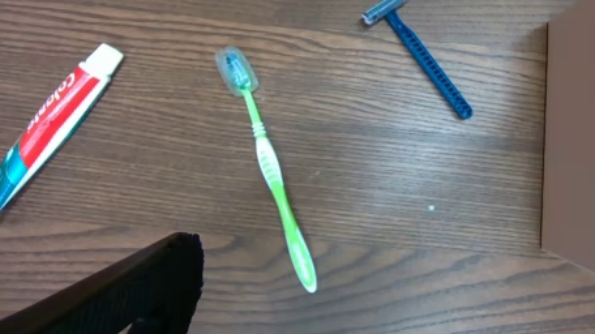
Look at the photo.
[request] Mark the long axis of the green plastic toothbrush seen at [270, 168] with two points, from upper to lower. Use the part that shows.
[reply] [230, 46] and [312, 292]
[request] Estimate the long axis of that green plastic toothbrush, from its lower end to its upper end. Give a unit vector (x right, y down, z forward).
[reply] (-0.32, -0.95, 0.04)
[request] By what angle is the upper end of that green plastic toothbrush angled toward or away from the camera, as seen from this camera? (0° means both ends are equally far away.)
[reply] 3 deg away.
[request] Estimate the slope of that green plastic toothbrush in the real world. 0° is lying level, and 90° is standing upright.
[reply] 1 deg.
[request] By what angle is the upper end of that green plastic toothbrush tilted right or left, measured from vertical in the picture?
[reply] 18 deg left.
